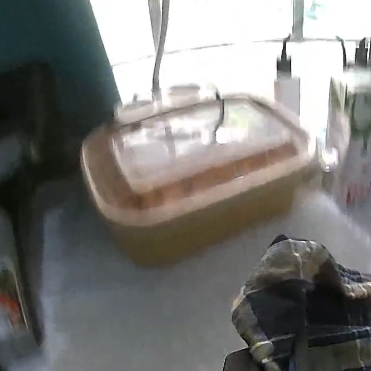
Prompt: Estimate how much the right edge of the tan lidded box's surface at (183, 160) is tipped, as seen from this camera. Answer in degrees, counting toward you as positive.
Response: 4

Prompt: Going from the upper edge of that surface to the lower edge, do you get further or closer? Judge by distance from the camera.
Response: Closer

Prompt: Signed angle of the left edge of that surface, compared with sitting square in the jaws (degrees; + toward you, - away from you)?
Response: 9

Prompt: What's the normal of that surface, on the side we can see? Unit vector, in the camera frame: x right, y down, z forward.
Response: [-0.05, -0.69, -0.72]

